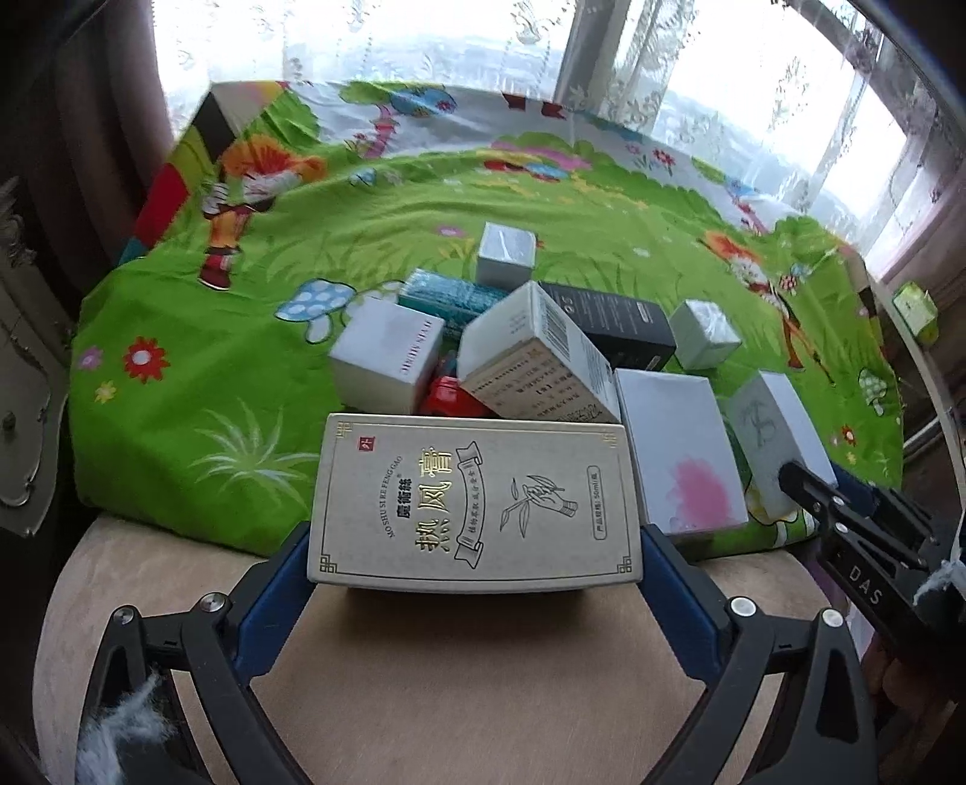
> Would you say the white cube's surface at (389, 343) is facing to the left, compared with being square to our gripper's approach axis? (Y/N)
N
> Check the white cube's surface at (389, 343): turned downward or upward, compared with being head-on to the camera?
Up
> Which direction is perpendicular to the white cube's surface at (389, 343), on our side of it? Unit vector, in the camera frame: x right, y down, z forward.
x=0.18, y=-0.51, z=-0.84
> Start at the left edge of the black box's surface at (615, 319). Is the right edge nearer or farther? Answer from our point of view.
Farther
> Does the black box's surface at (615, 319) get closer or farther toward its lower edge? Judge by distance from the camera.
Closer
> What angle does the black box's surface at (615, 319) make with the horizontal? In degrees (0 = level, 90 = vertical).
2°
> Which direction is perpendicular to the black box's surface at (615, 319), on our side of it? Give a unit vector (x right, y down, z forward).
x=0.16, y=-0.53, z=-0.83
